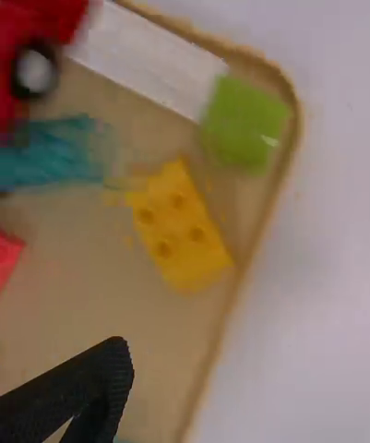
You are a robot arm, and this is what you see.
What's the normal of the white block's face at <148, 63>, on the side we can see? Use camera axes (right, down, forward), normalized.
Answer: x=-0.22, y=0.15, z=-0.97
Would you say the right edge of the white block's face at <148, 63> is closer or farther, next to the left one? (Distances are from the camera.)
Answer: closer
